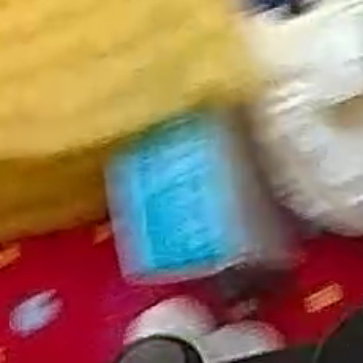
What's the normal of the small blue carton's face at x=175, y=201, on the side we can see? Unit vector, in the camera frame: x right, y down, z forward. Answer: (-0.33, -0.06, -0.94)
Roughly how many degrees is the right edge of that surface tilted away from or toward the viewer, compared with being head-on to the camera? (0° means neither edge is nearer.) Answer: toward by 20 deg
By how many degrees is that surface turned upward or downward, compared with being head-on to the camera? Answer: up by 3 deg
